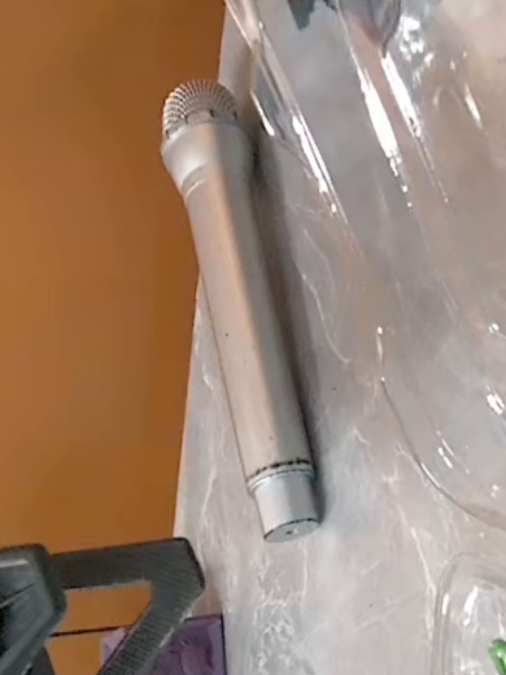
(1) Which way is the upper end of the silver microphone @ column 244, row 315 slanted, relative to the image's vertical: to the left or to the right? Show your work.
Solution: Ends: upper column 194, row 81; lower column 291, row 538
Result: left
